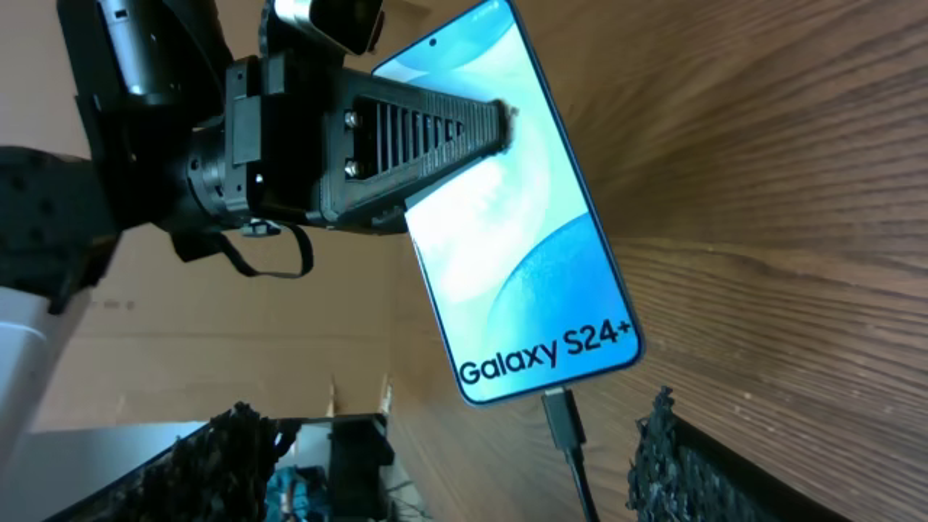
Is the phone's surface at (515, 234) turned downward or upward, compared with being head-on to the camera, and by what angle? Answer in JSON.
{"direction": "up", "degrees": 6}

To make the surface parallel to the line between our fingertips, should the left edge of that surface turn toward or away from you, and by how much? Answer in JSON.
{"turn": "toward", "degrees": 25}

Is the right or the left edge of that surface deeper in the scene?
left

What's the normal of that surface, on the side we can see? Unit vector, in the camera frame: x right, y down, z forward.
[-0.42, -0.04, -0.91]

